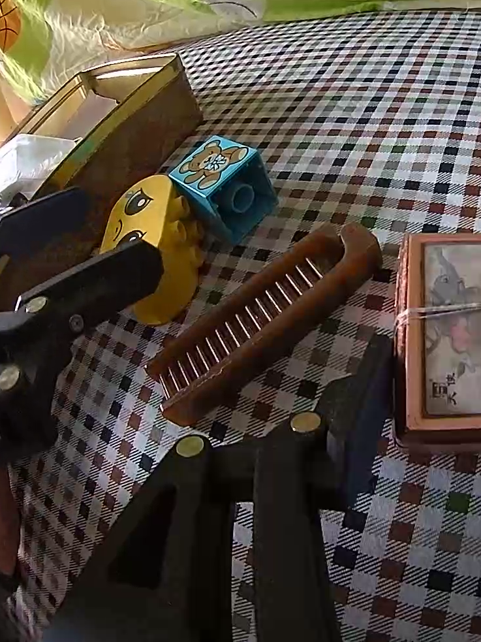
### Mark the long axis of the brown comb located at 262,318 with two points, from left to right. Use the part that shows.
157,406 and 372,233

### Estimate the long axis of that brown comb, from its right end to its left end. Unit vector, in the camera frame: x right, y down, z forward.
[-0.79, 0.61, 0.07]

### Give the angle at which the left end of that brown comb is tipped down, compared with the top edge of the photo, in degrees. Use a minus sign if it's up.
39

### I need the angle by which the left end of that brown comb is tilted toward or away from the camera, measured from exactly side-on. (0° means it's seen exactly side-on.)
Away from the camera by 2 deg

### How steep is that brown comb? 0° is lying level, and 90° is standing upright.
1 deg

